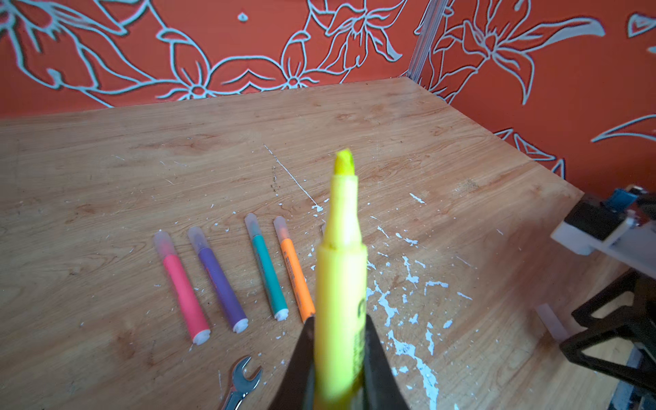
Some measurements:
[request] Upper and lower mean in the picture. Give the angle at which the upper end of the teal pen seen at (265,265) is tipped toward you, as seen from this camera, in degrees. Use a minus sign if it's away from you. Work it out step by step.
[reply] Ends: upper (248,213); lower (284,320)
Axis, lower to upper (right, down, forward): x=-0.45, y=-0.70, z=0.55
Result: -29
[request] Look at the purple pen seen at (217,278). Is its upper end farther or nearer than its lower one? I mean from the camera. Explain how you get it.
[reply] Ends: upper (193,226); lower (243,330)
Axis, lower to upper (right, down, forward): x=-0.62, y=-0.63, z=0.46
Result: Farther
